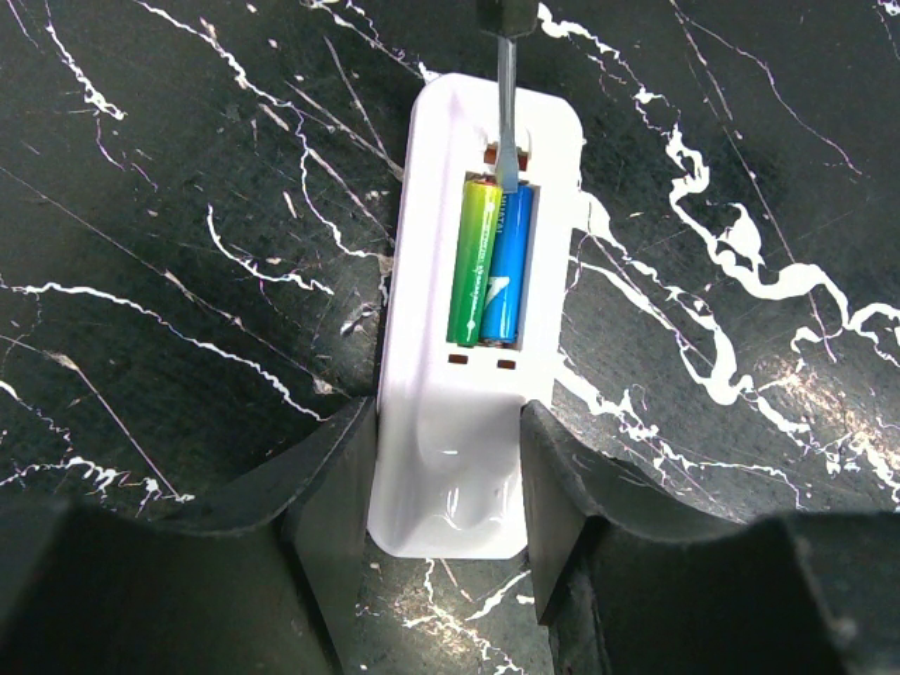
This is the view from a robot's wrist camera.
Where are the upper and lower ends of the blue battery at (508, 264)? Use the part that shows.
(519, 184) and (497, 342)

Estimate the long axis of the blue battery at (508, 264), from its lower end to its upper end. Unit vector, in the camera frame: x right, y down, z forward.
[0.13, -0.99, -0.04]

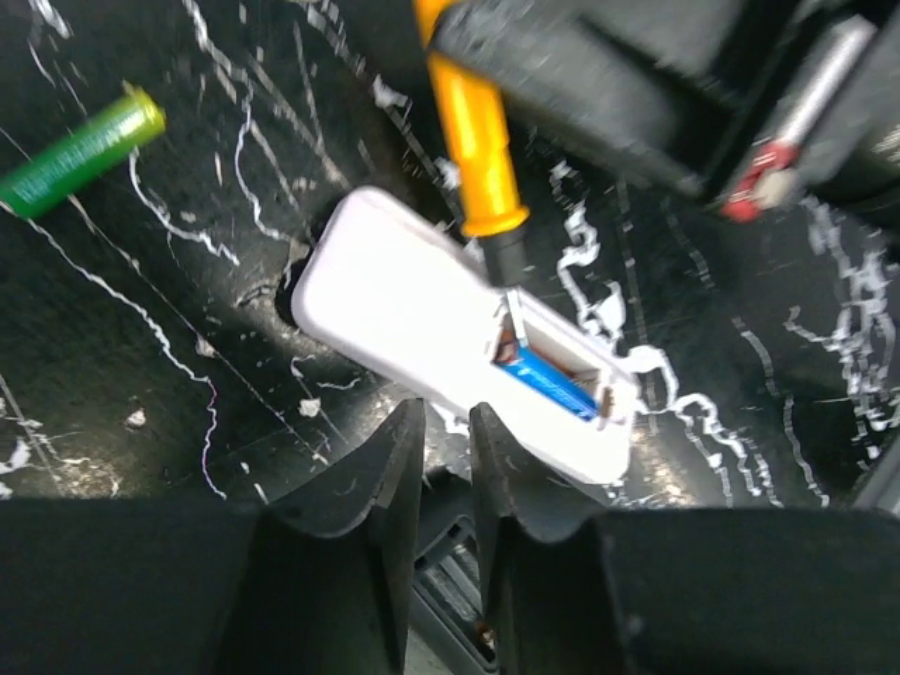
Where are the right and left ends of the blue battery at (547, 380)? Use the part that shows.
(597, 415) and (498, 347)

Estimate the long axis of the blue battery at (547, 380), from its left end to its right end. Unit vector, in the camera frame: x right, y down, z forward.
[0.74, 0.49, 0.46]

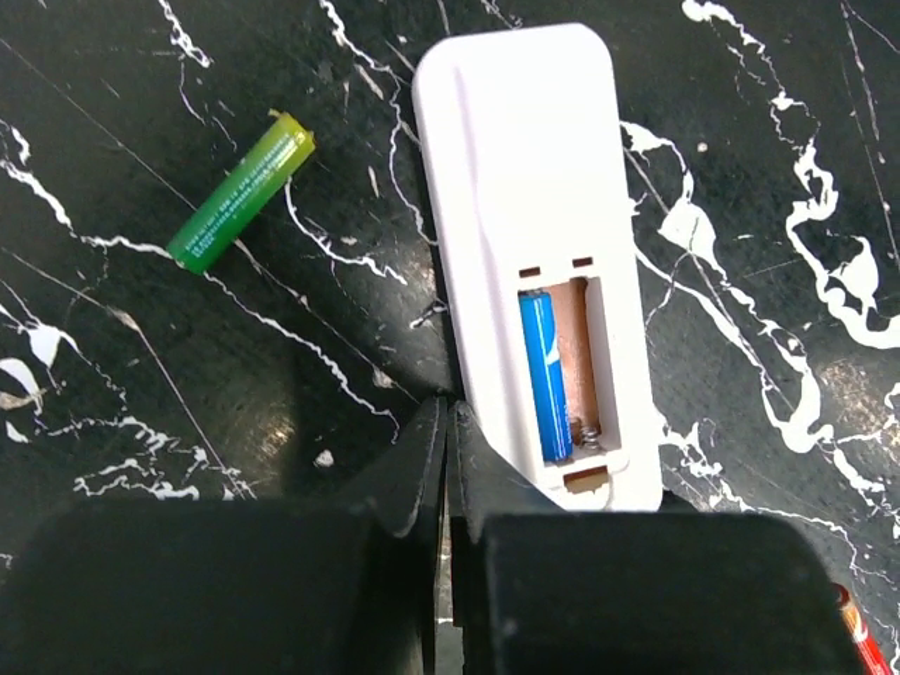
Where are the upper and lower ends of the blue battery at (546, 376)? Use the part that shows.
(533, 292) and (559, 461)

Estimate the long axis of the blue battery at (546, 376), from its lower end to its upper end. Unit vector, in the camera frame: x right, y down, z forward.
[-0.17, -0.98, -0.13]

